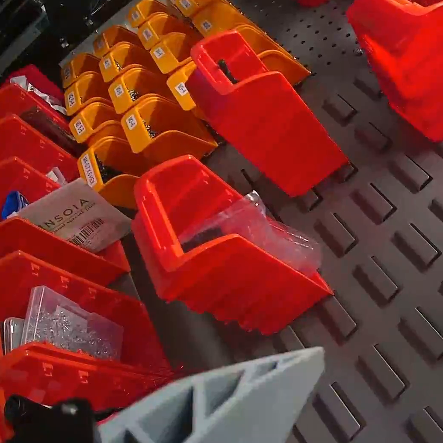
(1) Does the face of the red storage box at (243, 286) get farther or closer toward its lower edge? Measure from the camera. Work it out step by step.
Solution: Normal (right, down, forward): [0.28, 0.70, -0.65]
Result: farther
